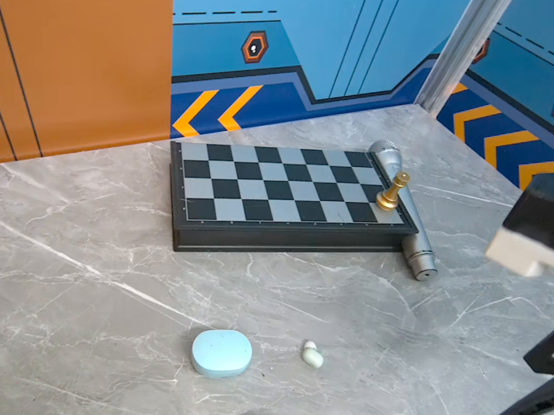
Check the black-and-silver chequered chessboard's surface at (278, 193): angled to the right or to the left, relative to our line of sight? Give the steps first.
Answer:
Normal (right, down, forward): [0.25, -0.71, -0.66]
Result: To the right.
